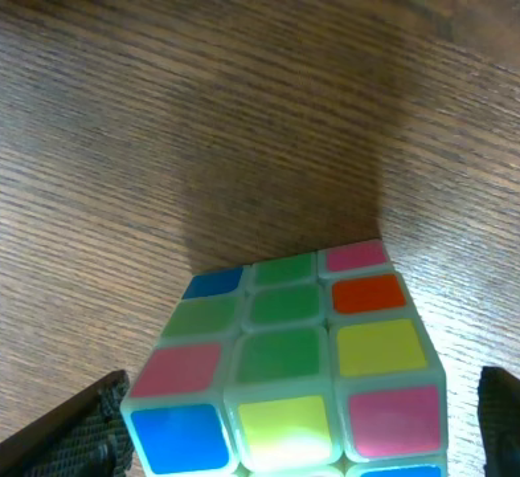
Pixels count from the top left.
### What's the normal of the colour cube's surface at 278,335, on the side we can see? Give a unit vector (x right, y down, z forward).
x=-0.20, y=-0.92, z=-0.34

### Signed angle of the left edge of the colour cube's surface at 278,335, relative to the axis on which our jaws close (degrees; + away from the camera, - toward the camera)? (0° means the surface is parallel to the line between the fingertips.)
10

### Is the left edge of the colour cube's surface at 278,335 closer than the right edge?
Nope.

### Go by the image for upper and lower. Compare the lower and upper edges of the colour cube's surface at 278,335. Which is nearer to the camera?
Lower.

